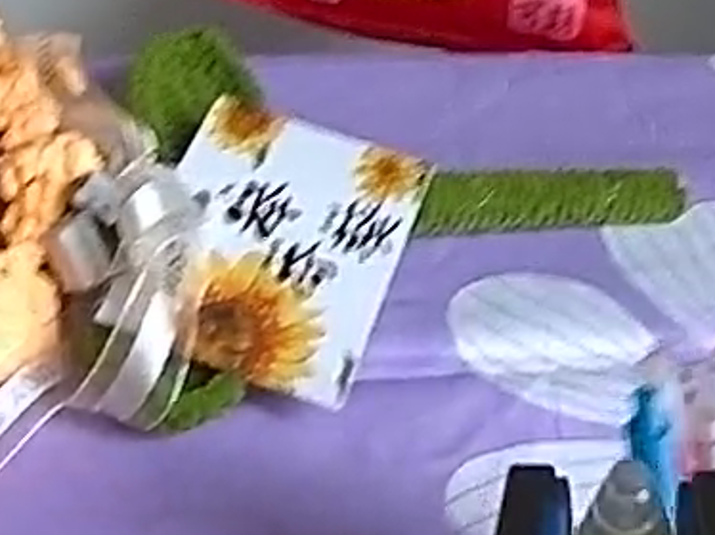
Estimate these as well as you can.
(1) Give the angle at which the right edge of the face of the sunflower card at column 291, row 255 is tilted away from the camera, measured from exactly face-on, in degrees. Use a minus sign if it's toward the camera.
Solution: 4
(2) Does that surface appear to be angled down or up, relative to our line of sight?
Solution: up
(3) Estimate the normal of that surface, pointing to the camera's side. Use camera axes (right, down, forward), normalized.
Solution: [0.10, -0.55, -0.83]
